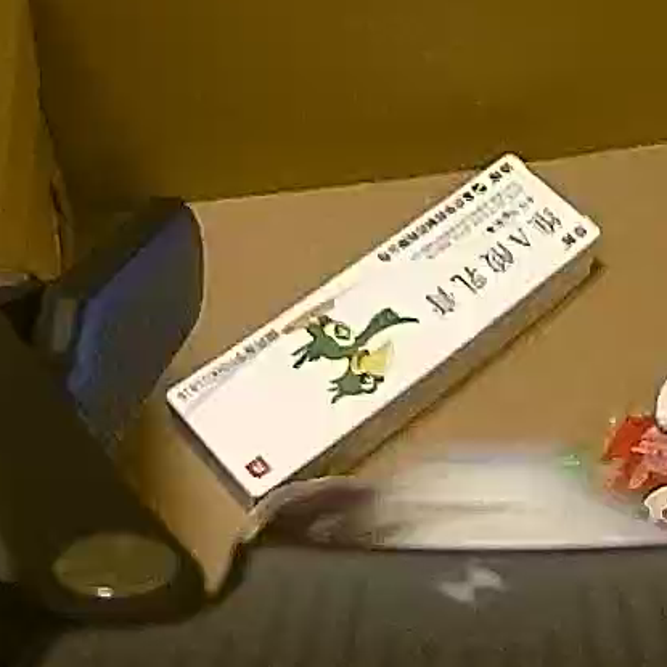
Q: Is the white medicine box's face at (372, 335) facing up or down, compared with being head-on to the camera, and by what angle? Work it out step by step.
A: Normal (right, down, forward): [0.00, -0.43, -0.90]
Result: 25 deg up
